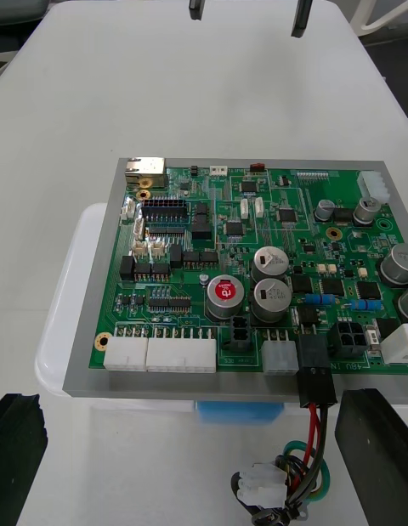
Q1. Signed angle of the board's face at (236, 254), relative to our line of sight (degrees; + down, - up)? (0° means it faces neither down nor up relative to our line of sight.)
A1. -36

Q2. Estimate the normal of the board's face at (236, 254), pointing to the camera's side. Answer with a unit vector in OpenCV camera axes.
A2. (-0.01, -0.57, -0.82)

